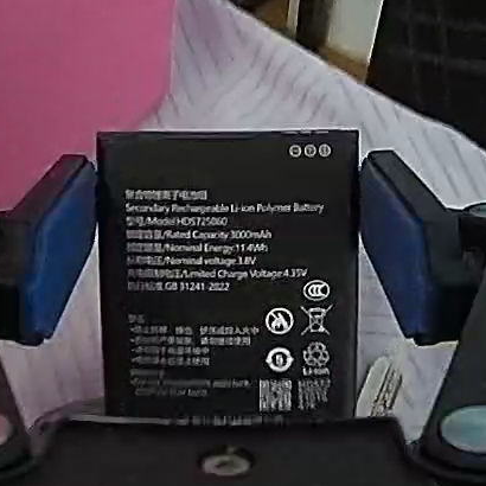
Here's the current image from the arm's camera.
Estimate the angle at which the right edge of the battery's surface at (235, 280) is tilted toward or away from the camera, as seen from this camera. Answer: 1 degree toward.
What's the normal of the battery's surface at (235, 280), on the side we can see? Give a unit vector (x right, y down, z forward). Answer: x=-0.01, y=-0.02, z=-1.00
